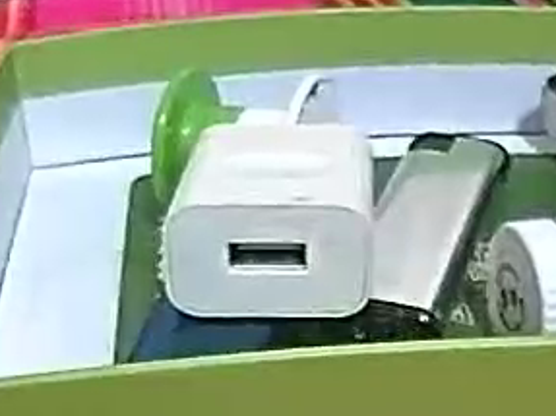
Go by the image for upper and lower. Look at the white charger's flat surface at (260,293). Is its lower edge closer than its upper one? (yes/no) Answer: no
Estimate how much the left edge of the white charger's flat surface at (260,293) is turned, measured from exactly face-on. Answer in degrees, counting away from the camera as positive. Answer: 6
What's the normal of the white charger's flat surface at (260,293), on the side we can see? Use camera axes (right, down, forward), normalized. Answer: (-0.08, 0.28, -0.96)
